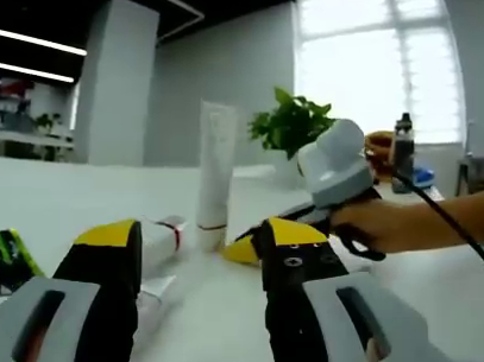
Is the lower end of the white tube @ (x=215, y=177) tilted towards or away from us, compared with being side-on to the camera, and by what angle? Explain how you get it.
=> Ends: lower (x=209, y=251); upper (x=220, y=103)
Axis, upper to lower (right, down, forward): (-0.07, 0.99, 0.11)
Result: 7 degrees away.
